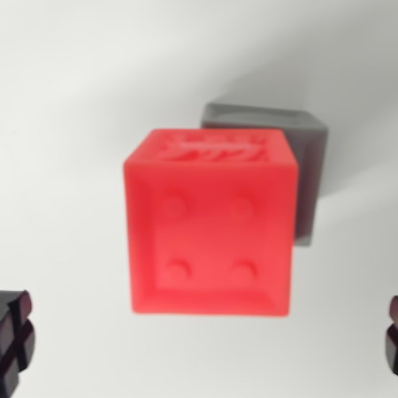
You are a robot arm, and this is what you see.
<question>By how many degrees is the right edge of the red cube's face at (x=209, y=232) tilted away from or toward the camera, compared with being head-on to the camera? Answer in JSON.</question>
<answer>{"direction": "toward", "degrees": 5}</answer>
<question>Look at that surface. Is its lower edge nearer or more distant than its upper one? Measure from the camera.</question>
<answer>More distant.</answer>
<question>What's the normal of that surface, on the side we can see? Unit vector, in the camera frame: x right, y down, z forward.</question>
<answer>(-0.10, 0.30, -0.95)</answer>
